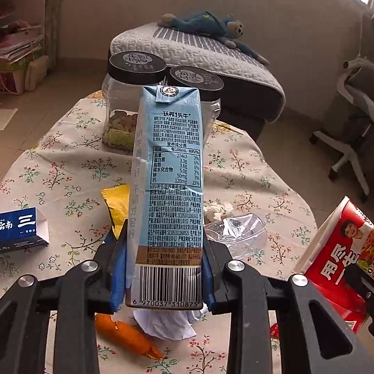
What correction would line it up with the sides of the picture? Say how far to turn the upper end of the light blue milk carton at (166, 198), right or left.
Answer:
turn it left by 3 deg
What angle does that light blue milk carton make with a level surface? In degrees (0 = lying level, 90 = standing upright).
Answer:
24 deg
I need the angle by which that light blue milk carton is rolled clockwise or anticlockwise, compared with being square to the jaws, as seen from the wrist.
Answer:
clockwise by 4 deg
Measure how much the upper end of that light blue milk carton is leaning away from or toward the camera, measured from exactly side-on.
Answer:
away by 15 deg
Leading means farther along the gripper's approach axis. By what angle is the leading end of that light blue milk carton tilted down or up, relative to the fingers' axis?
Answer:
up by 57 deg
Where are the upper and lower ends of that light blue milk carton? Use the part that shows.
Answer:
(172, 85) and (160, 310)
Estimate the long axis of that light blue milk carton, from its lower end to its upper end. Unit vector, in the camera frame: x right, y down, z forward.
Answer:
x=0.03, y=-0.97, z=0.25
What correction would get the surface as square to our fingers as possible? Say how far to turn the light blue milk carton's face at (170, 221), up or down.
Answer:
turn it down by 33 deg
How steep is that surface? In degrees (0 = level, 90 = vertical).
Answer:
27 deg
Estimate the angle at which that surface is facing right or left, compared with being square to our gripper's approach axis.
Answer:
left by 2 deg
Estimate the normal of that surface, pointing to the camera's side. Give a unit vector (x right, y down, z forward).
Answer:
x=0.09, y=-0.25, z=-0.97
